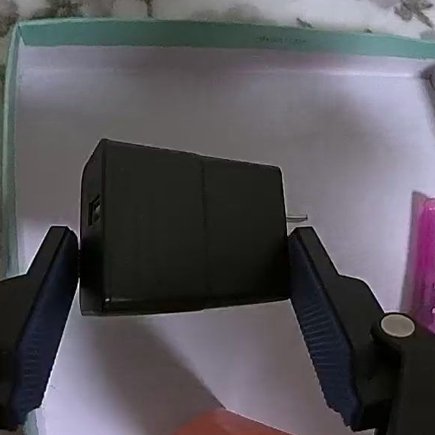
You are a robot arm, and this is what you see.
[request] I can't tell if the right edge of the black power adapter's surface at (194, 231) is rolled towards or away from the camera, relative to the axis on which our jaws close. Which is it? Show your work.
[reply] Normal (right, down, forward): [0.43, -0.22, -0.87]
Line between the fingertips: [1.00, -0.01, 0.10]
Result: away
